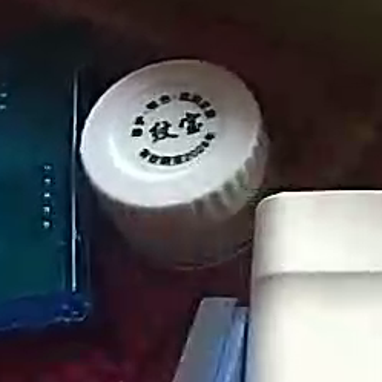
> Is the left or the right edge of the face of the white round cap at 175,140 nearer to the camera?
Right
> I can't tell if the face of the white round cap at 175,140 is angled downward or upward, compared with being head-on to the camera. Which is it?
Up
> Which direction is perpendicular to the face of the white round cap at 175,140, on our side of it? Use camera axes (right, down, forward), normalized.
(-0.22, -0.56, -0.80)
